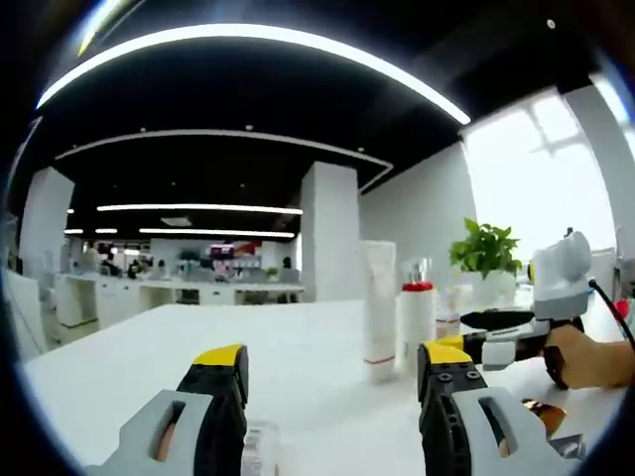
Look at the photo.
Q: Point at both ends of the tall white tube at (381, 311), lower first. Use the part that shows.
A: (380, 381) and (377, 240)
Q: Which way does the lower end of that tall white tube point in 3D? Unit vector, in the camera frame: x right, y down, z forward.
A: x=0.03, y=0.98, z=-0.20
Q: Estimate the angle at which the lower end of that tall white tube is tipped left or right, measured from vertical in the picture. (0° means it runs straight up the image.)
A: 1 degree right
